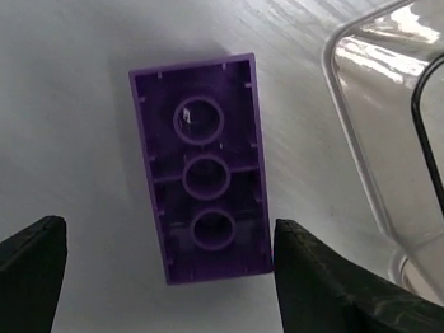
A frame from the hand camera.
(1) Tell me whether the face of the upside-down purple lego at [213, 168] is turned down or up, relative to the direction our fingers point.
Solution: up
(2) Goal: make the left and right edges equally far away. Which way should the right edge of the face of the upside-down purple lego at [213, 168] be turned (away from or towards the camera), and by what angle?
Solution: turn it 2° towards the camera
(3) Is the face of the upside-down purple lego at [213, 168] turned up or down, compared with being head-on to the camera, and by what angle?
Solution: 14° down
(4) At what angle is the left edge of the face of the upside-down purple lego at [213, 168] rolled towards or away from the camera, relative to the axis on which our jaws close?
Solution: 0°
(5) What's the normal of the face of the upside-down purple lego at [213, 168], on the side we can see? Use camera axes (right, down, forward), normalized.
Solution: [0.06, 0.24, -0.97]
